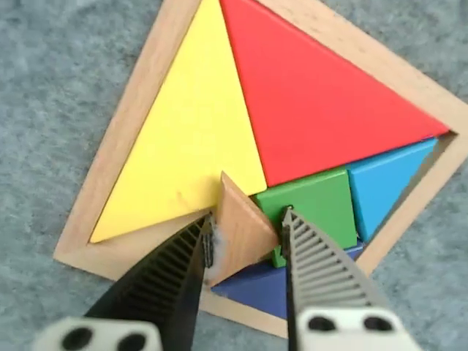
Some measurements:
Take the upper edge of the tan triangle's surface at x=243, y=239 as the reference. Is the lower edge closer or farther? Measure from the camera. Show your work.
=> Normal (right, down, forward): [-0.06, 0.47, -0.88]
Result: Farther.
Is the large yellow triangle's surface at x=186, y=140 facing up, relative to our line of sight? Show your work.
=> Normal (right, down, forward): [0.09, 0.36, -0.93]
Result: No.
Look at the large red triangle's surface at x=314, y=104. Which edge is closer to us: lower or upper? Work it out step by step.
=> Normal (right, down, forward): [0.10, 0.35, -0.93]
Result: Upper.
